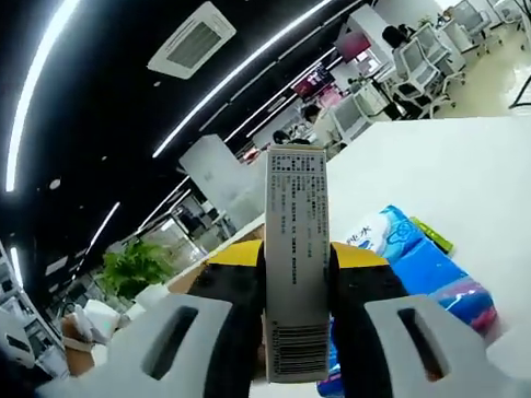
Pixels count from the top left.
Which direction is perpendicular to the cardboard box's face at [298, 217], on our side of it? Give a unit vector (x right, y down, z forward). x=0.07, y=-0.21, z=-0.98
